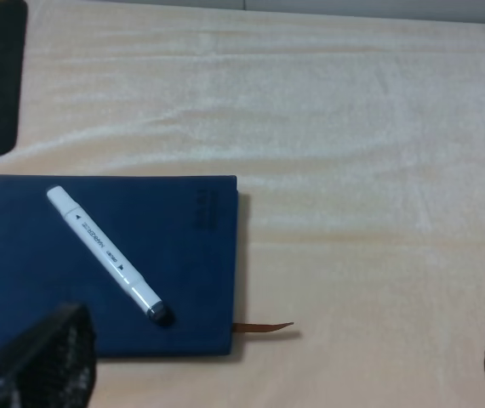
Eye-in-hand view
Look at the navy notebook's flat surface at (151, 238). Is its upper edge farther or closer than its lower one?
Farther
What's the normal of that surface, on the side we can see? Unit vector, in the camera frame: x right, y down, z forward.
[-0.05, -0.59, -0.81]
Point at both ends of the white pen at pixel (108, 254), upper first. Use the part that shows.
(50, 189) and (163, 317)
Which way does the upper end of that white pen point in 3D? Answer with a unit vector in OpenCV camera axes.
[-0.66, -0.58, 0.48]
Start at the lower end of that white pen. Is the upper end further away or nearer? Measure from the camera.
Further away
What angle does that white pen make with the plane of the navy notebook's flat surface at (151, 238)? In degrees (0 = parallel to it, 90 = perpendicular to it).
1°
